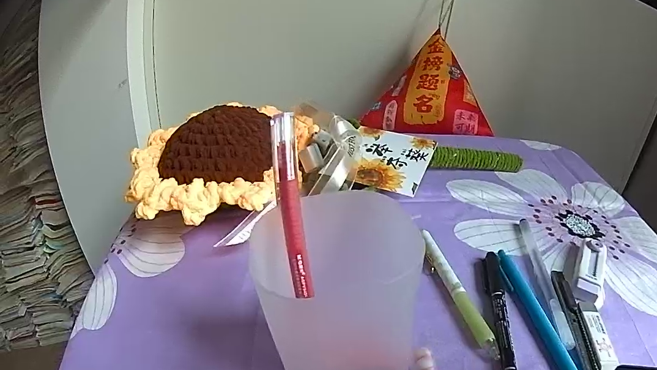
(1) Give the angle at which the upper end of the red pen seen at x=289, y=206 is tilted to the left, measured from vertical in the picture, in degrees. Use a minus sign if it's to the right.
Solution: 8
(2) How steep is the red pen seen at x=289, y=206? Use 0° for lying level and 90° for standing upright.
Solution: 59 deg.
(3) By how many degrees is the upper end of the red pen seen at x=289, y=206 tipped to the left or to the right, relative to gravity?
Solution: 2 deg left.
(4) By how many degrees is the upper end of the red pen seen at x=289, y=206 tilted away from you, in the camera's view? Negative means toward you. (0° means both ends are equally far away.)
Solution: 0
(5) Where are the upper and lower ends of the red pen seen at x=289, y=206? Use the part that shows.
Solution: x=281, y=112 and x=306, y=299
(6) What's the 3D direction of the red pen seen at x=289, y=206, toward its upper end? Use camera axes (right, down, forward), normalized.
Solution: [-0.15, -0.99, 0.03]
